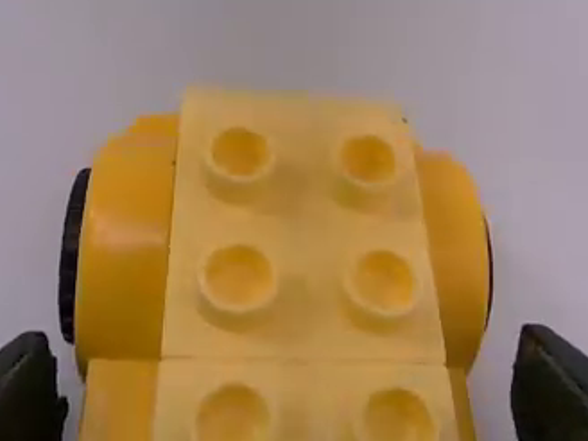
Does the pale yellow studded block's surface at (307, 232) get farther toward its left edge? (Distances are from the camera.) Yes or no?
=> No
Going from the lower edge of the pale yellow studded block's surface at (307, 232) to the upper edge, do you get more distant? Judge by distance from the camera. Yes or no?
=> Yes
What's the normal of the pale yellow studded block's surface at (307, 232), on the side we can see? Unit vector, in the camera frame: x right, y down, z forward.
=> x=0.11, y=-0.49, z=-0.86
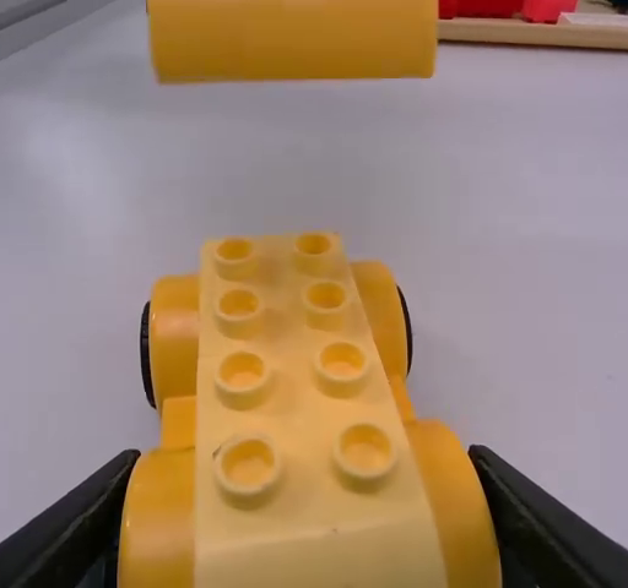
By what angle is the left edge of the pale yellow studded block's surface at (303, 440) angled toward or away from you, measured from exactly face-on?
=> 1 degree toward
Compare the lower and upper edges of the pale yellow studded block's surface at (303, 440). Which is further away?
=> Upper
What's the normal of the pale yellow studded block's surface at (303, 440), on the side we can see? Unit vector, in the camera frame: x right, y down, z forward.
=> x=0.02, y=-0.74, z=-0.67
